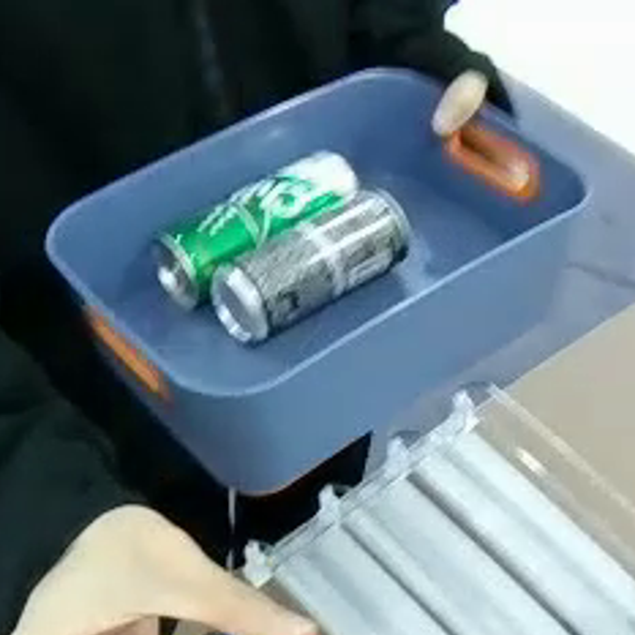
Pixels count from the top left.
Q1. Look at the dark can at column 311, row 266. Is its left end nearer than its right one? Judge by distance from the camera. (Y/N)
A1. Y

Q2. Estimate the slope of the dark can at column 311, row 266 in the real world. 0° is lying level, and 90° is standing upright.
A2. 1°

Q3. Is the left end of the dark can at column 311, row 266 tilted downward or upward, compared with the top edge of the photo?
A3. downward

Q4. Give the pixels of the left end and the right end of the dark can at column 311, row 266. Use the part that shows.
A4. column 219, row 320 and column 405, row 215

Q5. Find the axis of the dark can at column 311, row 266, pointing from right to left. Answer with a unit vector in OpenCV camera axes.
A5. [-0.78, 0.48, -0.41]

